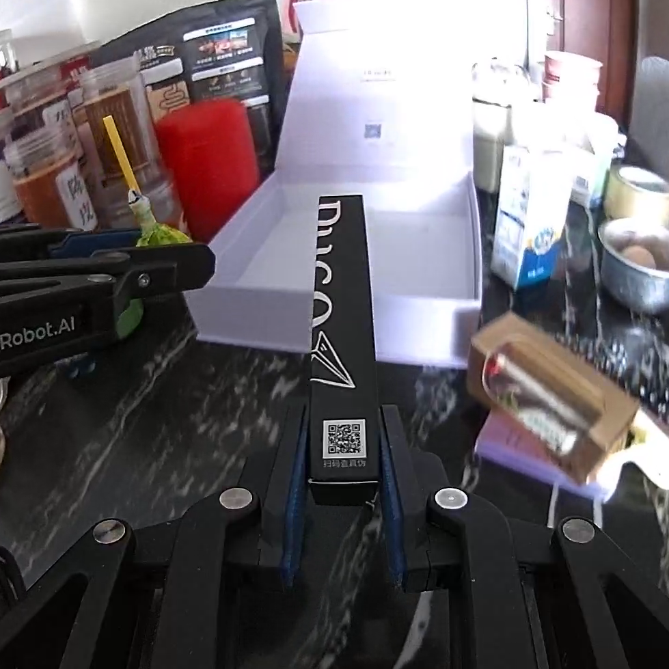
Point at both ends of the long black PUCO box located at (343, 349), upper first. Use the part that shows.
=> (339, 195) and (347, 504)
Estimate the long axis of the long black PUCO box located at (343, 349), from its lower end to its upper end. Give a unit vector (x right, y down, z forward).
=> [-0.01, -0.80, 0.60]
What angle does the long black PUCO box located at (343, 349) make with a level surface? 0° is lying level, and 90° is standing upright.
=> 10°
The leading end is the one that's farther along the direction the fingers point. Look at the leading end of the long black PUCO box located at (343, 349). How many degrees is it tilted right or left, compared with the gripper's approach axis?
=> Left by 1°
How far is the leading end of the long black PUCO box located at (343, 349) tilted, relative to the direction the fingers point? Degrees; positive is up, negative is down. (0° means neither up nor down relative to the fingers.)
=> 35
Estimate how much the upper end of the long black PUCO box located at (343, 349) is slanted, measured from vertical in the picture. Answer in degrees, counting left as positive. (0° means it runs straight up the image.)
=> 1
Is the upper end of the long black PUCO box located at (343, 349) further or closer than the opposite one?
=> Further
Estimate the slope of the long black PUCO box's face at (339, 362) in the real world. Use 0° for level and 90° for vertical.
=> 10°
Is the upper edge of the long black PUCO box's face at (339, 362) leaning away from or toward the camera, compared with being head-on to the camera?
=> Away from the camera
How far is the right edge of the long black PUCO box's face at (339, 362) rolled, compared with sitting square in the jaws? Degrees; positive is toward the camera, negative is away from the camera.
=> 4
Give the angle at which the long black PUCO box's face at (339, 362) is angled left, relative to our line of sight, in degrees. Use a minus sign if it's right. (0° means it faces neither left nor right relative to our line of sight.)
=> 5
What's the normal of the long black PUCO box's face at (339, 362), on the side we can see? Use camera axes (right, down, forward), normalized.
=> [-0.08, -0.60, -0.80]
